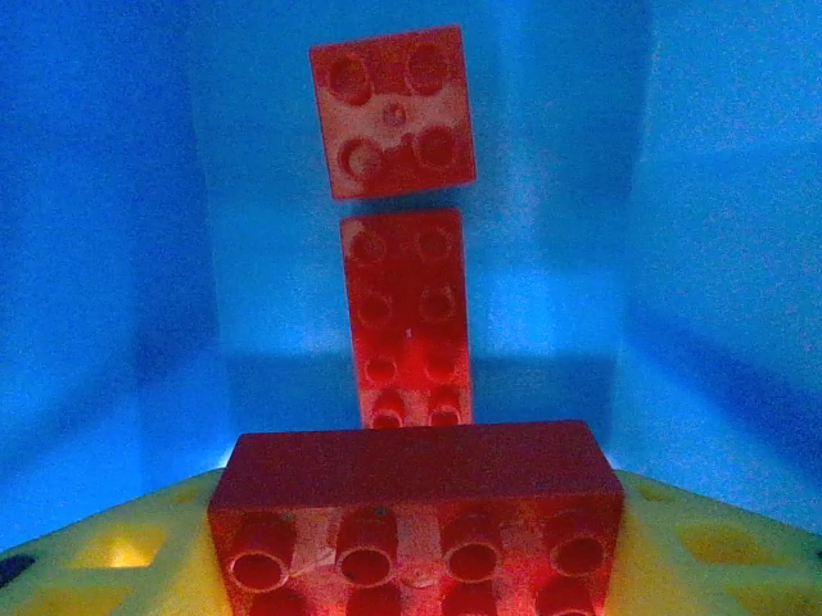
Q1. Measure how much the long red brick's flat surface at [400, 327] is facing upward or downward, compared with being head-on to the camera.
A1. 16 degrees down

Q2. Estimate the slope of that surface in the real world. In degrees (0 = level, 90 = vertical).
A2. 0 degrees

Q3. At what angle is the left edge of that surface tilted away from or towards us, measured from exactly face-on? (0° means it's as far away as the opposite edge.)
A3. 3 degrees away

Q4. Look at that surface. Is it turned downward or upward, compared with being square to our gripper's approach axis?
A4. up

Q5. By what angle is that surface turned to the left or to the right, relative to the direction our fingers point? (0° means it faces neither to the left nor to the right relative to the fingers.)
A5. 1 degree left

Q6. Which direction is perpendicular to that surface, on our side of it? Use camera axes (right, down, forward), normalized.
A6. x=-0.03, y=0.24, z=-0.97

